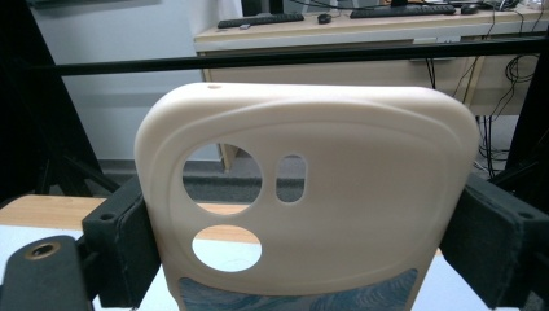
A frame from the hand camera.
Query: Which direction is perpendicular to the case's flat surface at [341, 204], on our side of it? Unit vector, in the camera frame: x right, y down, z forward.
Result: x=0.00, y=0.37, z=-0.93
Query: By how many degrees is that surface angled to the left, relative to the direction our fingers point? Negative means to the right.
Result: 1
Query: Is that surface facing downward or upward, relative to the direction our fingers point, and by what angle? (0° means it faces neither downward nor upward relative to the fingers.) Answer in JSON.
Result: {"direction": "down", "degrees": 4}
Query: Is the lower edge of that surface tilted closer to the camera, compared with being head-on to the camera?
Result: no
